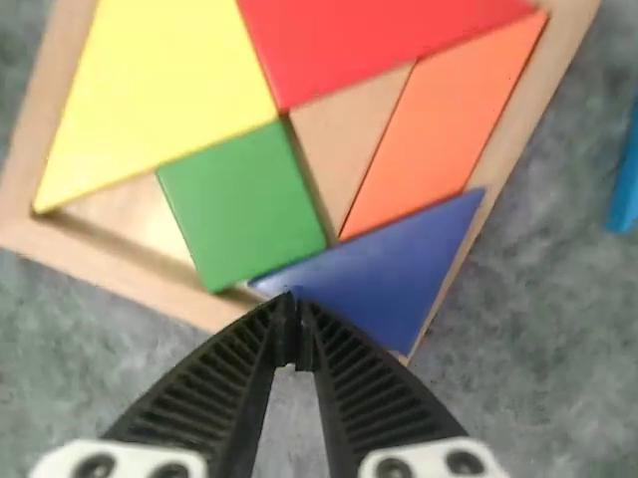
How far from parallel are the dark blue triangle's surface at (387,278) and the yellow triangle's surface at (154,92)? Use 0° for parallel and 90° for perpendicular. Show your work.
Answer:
Normal (right, down, forward): x=0.00, y=0.25, z=-0.97
Other normal: x=0.00, y=0.22, z=-0.98
Result: 2 degrees
